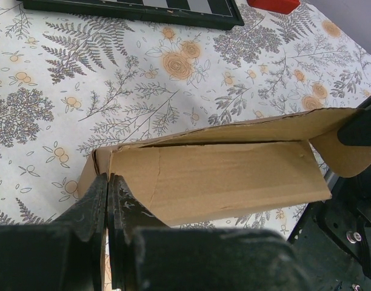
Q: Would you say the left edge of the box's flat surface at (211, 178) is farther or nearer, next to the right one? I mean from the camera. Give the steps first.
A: Normal (right, down, forward): [0.50, -0.19, -0.84]
Result: Nearer.
